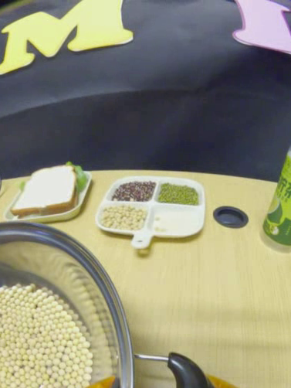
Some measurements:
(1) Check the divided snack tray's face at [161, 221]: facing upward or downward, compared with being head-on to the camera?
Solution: Upward.
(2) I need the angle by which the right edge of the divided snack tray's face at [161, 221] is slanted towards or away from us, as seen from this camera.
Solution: 0°.
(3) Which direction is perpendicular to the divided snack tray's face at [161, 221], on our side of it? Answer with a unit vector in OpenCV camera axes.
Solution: x=-0.05, y=-0.83, z=-0.56
